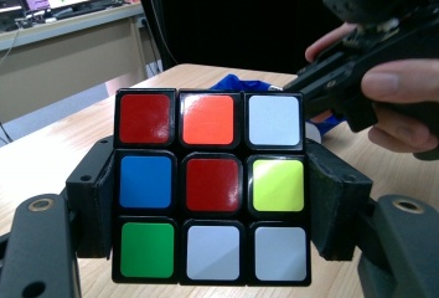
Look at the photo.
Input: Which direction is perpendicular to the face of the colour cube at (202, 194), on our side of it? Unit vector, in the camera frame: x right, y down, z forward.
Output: (0.12, -0.12, -0.99)
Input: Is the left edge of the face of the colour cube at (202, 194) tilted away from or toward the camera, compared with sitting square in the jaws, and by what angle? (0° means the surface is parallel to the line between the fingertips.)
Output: 2 degrees away
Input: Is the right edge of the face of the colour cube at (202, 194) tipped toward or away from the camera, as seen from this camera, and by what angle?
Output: 4 degrees away
